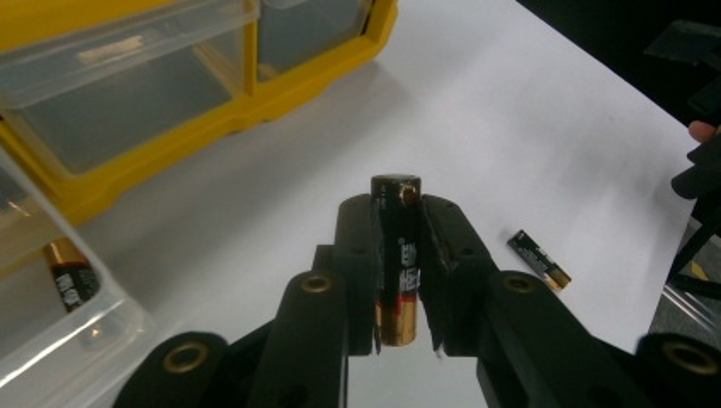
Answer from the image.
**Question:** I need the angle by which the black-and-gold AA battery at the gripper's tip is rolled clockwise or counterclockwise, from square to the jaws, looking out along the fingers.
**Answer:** 2° counterclockwise

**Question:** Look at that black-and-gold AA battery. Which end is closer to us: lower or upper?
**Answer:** upper

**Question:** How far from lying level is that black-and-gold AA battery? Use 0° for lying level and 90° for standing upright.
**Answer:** 36°

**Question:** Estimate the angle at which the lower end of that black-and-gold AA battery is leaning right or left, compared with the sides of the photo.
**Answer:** 1° right

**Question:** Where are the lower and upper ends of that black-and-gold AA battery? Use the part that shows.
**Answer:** [399, 344] and [397, 175]

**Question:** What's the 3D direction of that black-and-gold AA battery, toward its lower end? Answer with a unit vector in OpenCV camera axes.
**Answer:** [0.03, 0.98, 0.18]

